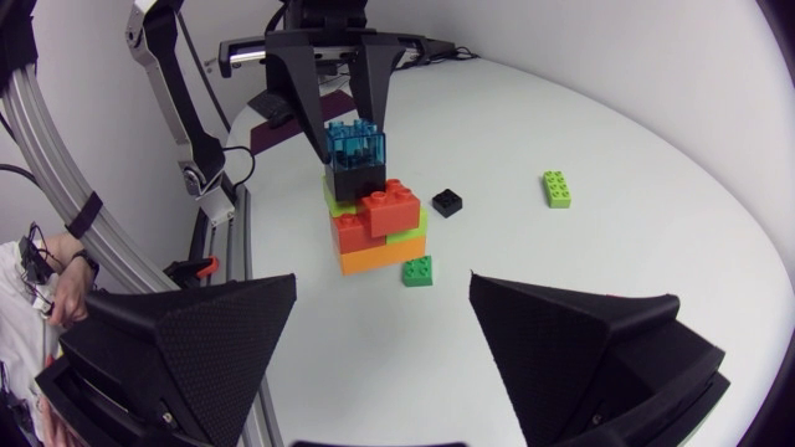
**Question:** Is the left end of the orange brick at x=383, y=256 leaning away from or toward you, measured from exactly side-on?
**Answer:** Toward.

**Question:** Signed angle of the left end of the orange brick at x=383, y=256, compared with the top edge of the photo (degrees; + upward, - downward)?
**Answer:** -12

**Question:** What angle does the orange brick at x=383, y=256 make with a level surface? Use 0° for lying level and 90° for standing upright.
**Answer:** 14°.

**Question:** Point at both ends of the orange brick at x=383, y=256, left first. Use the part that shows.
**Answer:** x=340, y=265 and x=427, y=246

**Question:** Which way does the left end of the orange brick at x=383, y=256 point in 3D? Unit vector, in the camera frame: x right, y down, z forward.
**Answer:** [-0.94, 0.18, -0.27]

